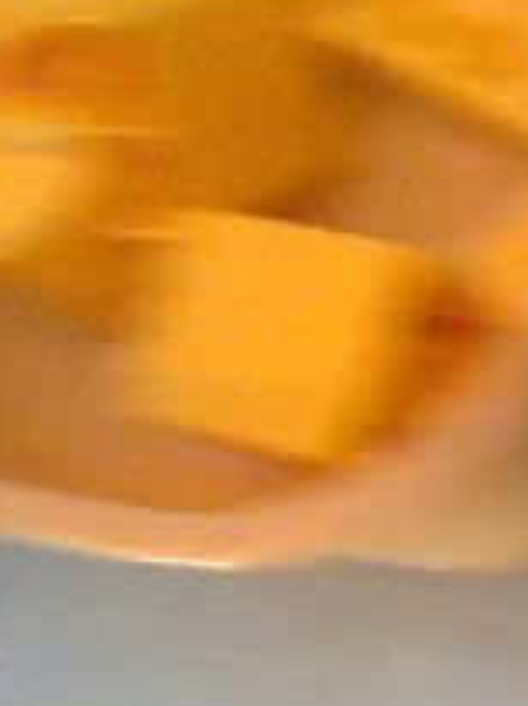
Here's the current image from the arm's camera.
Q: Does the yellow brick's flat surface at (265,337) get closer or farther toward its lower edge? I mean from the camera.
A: Closer.
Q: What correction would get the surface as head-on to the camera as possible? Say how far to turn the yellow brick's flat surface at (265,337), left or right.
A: Turn it right by 37 degrees.
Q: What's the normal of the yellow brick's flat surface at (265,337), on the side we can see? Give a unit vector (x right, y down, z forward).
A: (-0.58, -0.29, -0.76)
